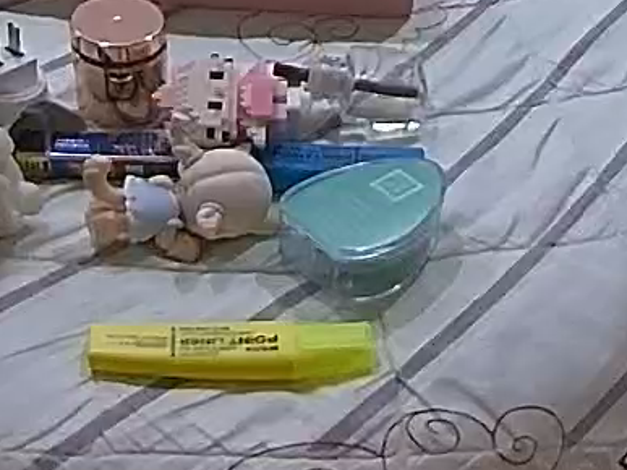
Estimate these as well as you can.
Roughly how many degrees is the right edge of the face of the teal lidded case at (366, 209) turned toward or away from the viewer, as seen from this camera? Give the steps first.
Normal (right, down, forward): (0.00, -0.70, -0.71)
Result: Away by 2°.
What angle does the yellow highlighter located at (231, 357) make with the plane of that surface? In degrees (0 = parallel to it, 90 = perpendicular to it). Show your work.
Ends: right (378, 350); left (85, 352)
Axis, left to right (right, down, forward): (1.00, -0.04, 0.08)
Other normal: (0.00, -0.70, -0.71)
Result: 2°.
